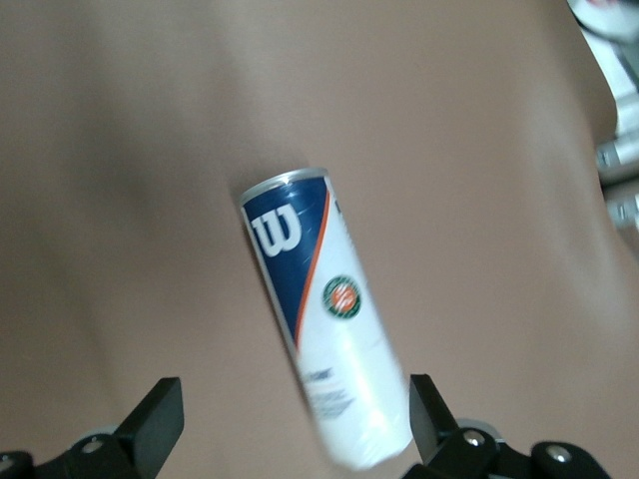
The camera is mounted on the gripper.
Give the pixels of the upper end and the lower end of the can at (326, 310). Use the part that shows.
(278, 175) and (381, 462)
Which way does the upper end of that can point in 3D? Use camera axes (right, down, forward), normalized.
x=-0.33, y=-0.94, z=-0.06
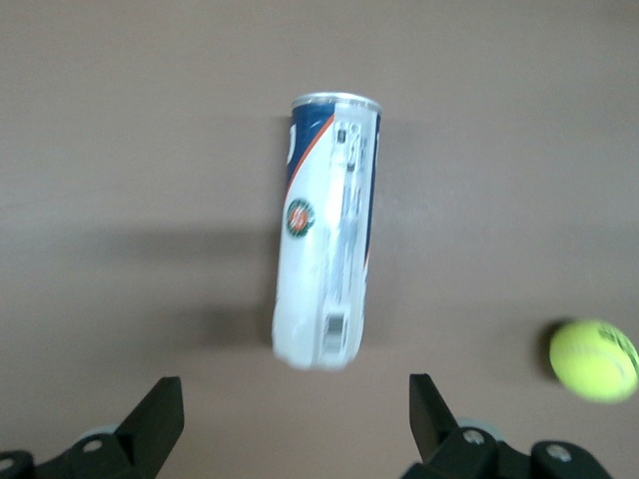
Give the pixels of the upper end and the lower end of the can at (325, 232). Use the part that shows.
(338, 92) and (313, 369)
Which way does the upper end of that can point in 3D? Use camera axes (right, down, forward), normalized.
x=0.09, y=-1.00, z=-0.02
